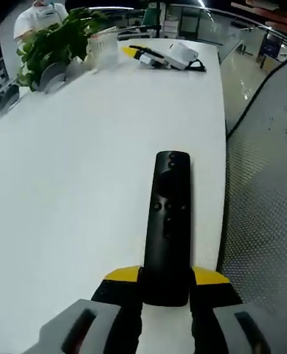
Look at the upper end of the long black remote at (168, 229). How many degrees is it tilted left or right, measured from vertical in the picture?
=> right by 5°
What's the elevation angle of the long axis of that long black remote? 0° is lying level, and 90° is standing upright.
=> 1°
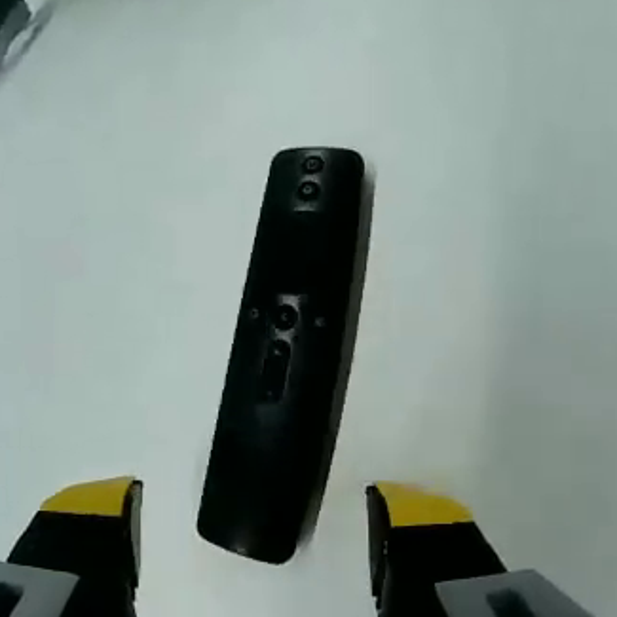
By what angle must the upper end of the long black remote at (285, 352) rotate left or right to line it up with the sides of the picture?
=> turn it left by 10°
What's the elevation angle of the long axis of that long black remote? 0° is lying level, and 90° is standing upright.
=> 0°
